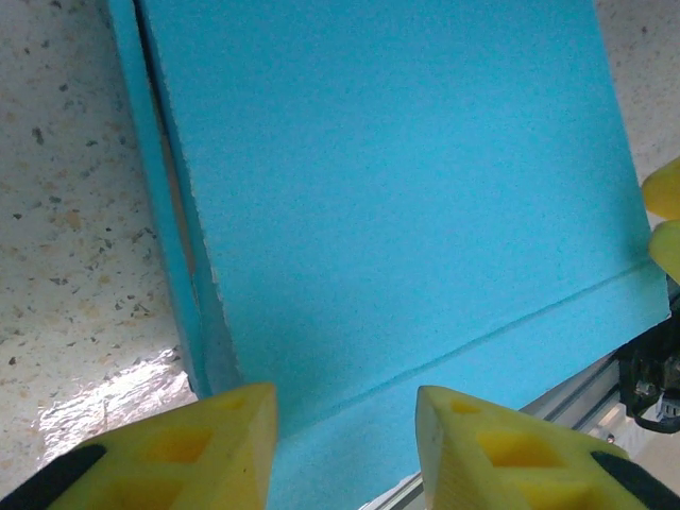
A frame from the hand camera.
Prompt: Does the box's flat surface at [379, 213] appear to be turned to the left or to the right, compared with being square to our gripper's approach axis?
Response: Right

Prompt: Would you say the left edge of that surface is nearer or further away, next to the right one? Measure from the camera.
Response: Nearer

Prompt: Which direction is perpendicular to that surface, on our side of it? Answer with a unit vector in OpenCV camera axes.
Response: x=0.43, y=-0.06, z=-0.90

